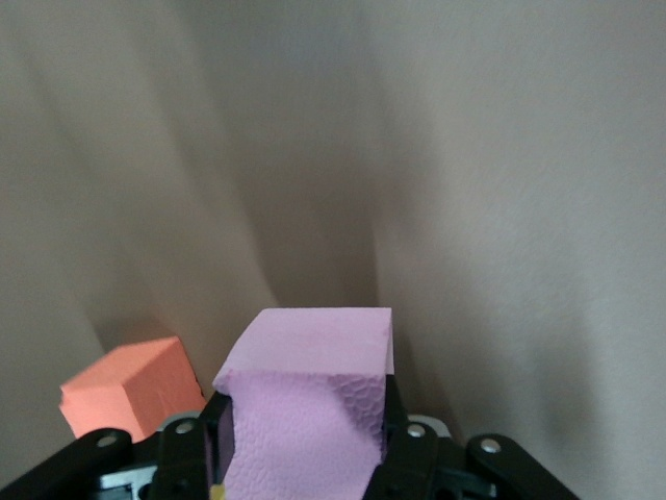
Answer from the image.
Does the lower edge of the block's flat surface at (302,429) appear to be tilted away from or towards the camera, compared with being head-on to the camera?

Away from the camera

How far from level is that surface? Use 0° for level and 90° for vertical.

12 degrees

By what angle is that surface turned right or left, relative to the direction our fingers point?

Left by 7 degrees

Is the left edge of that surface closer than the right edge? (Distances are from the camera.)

No

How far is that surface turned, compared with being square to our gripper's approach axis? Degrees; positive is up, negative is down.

-3

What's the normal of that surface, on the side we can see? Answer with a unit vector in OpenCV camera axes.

x=-0.13, y=0.13, z=-0.98

